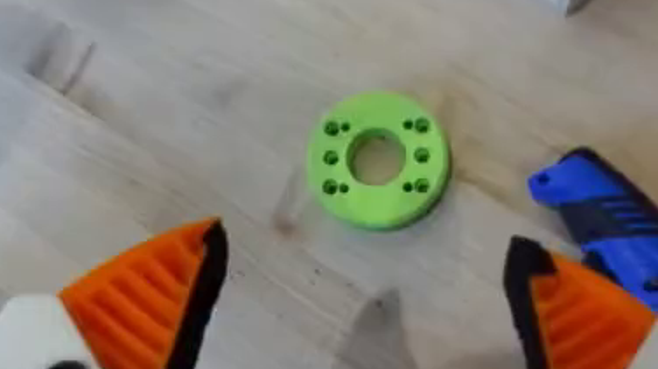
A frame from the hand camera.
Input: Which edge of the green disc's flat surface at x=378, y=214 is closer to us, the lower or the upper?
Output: The lower edge
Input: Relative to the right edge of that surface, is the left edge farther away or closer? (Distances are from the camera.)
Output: Farther away
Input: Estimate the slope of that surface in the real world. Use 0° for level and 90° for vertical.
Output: 1 degree
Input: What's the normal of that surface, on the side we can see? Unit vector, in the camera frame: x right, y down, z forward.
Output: [-0.22, -0.24, -0.95]
